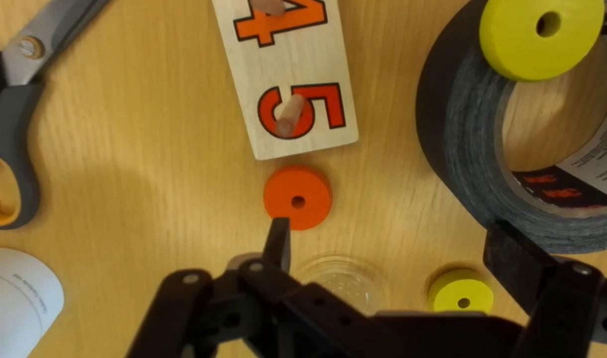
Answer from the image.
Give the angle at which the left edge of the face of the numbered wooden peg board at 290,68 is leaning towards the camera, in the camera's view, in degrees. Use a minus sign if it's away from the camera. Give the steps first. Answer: Normal (right, down, forward): [-0.06, 0.34, -0.94]
Result: -5
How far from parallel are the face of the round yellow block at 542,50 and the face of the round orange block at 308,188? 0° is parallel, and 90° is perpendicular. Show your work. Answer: Normal (right, down, forward): [-0.04, 0.34, -0.94]
Other normal: [-0.06, 0.36, -0.93]
Result: 2 degrees
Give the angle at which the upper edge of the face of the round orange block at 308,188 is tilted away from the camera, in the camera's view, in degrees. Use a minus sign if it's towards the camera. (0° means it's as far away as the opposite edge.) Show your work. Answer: Normal (right, down, forward): [-0.06, 0.36, -0.93]
Result: -22
